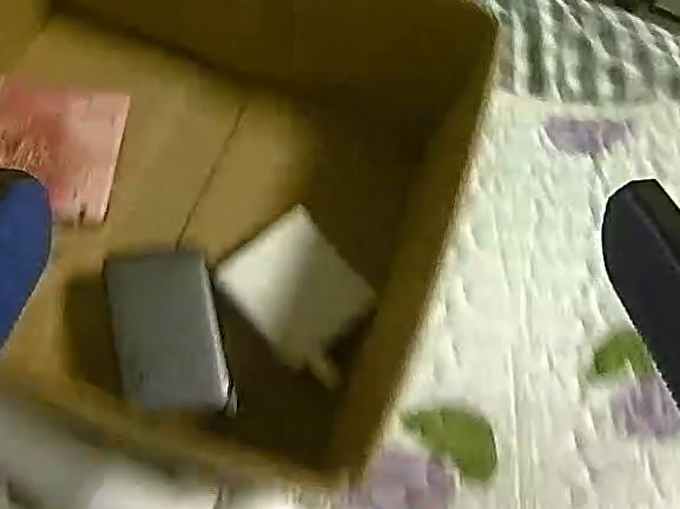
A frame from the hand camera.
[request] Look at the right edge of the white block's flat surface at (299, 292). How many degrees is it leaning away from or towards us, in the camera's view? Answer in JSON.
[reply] {"direction": "away", "degrees": 10}
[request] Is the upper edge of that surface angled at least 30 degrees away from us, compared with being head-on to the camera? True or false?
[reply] false
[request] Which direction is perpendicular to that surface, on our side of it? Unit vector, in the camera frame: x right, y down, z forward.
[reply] x=0.22, y=-0.30, z=-0.93
